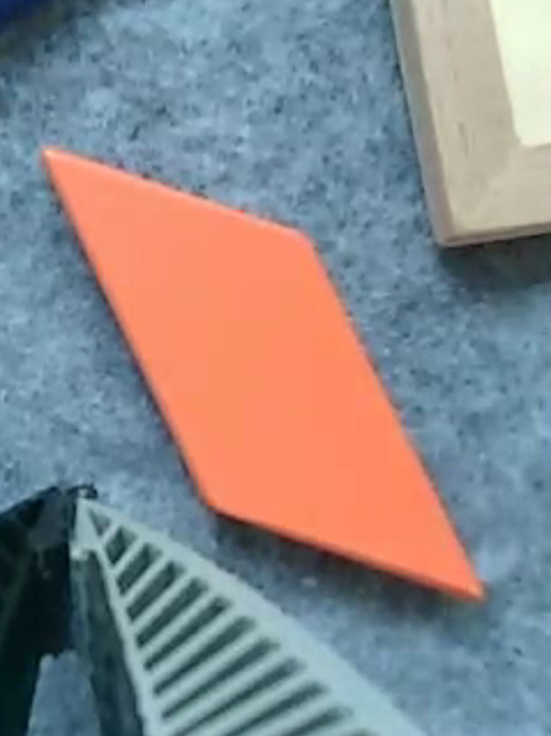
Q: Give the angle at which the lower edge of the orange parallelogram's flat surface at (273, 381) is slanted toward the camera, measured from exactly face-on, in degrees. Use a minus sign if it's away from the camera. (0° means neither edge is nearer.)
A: 2
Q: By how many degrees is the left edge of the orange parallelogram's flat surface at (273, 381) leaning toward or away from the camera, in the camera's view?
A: 6° toward
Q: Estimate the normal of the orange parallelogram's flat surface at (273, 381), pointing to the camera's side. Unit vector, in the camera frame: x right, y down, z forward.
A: (0.11, -0.04, -0.99)
